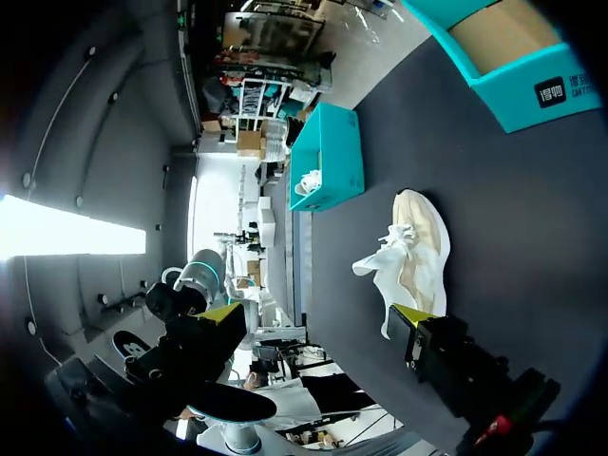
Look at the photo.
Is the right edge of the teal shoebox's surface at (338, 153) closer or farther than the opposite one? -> farther
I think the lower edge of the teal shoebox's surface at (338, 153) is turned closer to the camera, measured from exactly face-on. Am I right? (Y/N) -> Y
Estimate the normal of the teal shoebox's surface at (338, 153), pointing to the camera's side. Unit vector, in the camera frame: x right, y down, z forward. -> [0.31, -0.09, -0.95]
